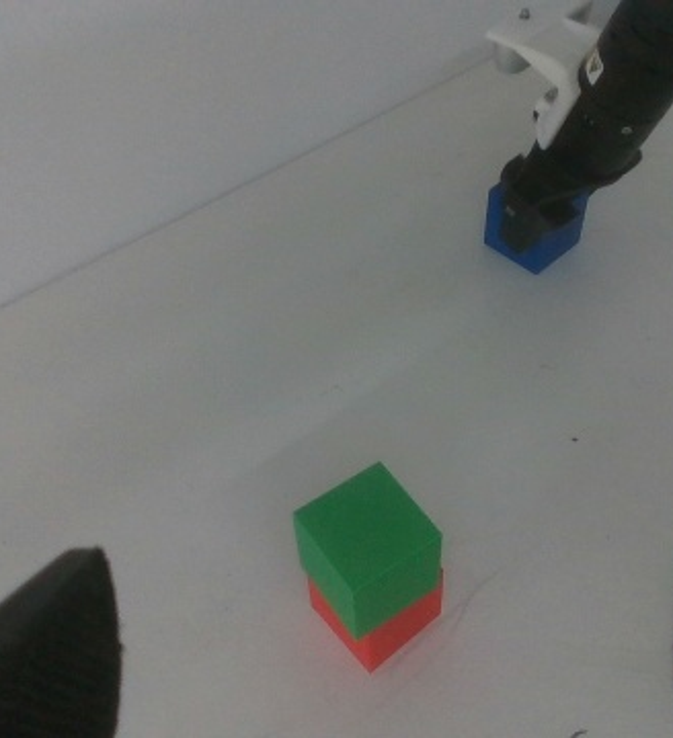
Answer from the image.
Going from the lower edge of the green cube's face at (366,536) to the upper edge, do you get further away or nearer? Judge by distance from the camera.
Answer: further away
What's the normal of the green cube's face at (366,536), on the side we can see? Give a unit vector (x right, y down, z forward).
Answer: [-0.04, -0.59, -0.81]
